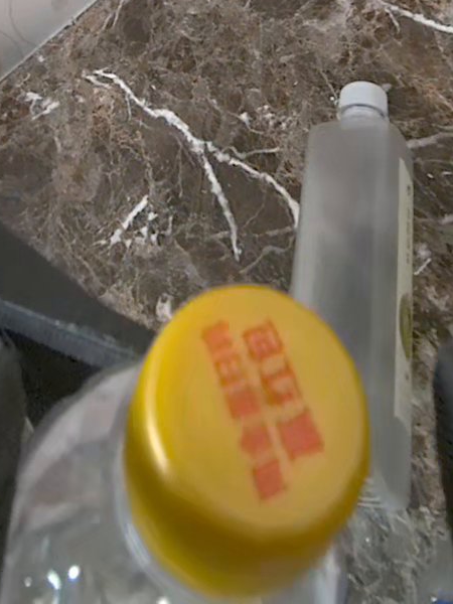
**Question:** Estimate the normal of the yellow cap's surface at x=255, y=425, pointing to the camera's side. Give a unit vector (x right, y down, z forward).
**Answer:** [0.08, -0.34, -0.94]

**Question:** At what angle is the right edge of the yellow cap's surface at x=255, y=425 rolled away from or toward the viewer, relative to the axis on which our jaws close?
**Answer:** Away by 4°

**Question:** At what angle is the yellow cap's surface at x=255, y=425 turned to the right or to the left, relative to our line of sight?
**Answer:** Right by 7°

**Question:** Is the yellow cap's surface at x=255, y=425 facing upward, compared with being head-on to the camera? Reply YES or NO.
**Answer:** YES

